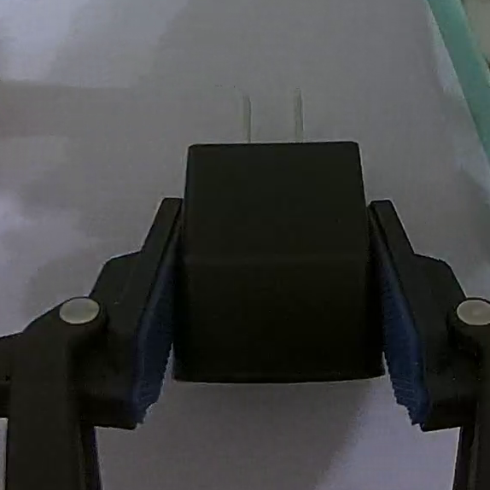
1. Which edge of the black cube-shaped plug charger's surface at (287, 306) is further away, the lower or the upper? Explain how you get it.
Normal (right, down, forward): x=-0.03, y=0.24, z=-0.97
Result: lower
